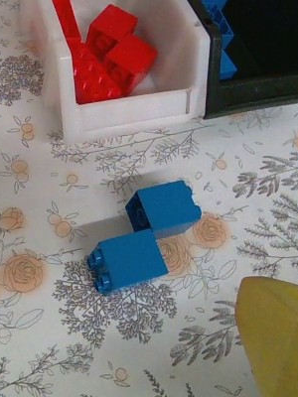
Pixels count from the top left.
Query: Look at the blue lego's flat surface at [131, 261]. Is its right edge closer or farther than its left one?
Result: Farther
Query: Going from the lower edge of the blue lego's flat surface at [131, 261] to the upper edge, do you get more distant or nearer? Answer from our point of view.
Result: More distant
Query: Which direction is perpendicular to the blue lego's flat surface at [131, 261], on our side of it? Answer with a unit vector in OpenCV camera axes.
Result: (0.32, -0.38, -0.87)
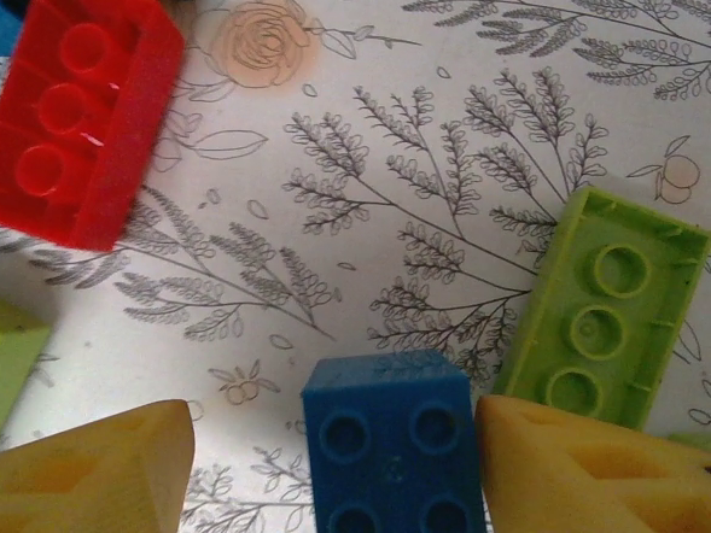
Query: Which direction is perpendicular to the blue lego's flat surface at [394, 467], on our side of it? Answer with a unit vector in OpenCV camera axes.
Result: (-0.04, -0.01, -1.00)
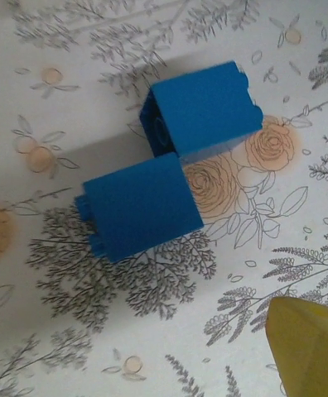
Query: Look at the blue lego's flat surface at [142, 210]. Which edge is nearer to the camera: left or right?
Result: The left edge
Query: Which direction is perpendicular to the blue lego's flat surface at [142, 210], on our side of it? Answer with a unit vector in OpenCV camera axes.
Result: (0.23, -0.13, -0.96)
